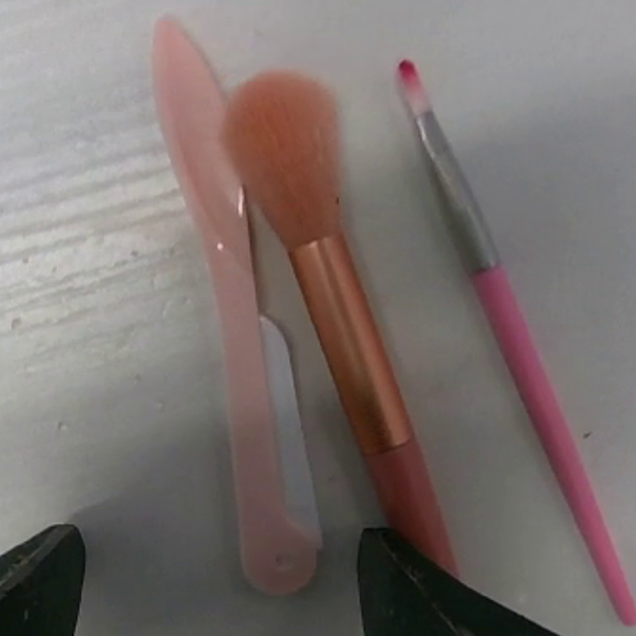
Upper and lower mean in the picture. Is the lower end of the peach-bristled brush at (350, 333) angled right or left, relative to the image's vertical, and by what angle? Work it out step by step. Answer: Ends: lower (435, 576); upper (258, 75)
Result: 19 deg right.
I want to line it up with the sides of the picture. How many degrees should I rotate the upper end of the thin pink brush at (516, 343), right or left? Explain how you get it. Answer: Ends: upper (399, 62); lower (631, 625)
Result: Turn it 22 deg right.
